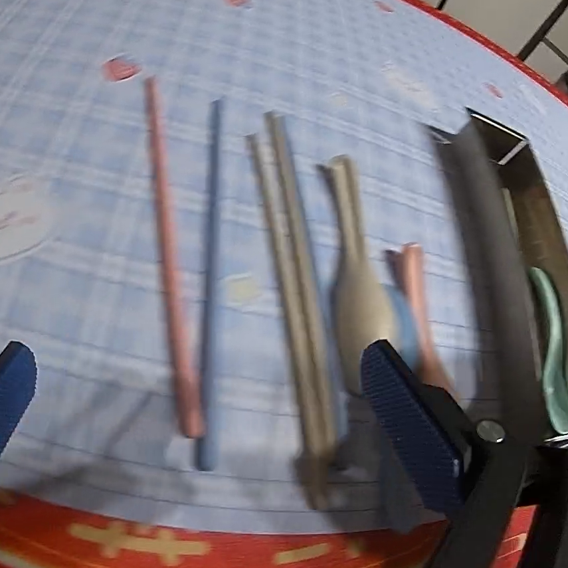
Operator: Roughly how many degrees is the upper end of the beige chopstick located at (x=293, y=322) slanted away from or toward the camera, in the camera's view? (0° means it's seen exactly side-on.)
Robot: 15 deg away
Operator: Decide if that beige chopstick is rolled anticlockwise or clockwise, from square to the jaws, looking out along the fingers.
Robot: Anticlockwise
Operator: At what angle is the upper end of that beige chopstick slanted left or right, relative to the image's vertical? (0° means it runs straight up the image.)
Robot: 10 deg left
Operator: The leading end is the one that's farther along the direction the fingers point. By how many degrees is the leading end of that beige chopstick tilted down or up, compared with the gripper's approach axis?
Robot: 48 deg up
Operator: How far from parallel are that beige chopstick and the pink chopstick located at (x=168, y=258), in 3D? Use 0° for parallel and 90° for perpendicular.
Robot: 1 deg
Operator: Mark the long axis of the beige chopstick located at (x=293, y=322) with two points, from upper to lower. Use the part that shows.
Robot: (x=252, y=134) and (x=321, y=509)
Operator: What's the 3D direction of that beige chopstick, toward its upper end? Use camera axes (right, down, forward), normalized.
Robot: x=-0.19, y=-0.94, z=0.29
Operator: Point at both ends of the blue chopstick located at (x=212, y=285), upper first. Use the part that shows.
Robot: (x=216, y=99) and (x=206, y=470)
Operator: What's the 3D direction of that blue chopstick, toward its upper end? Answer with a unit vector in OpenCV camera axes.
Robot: x=-0.05, y=-0.93, z=0.36
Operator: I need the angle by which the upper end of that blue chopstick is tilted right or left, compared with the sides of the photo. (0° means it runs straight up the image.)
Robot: 2 deg right
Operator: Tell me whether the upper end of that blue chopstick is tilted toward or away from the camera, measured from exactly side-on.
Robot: Away
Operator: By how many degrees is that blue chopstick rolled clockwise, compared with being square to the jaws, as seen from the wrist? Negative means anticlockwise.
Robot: 3
